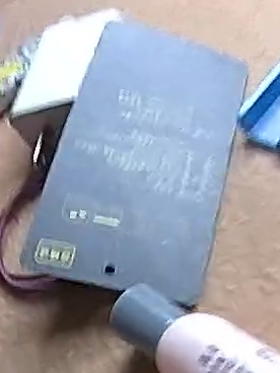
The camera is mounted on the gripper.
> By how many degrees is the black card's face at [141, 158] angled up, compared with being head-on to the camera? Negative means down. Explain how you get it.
Normal (right, down, forward): x=0.02, y=-0.48, z=-0.87
Result: 32
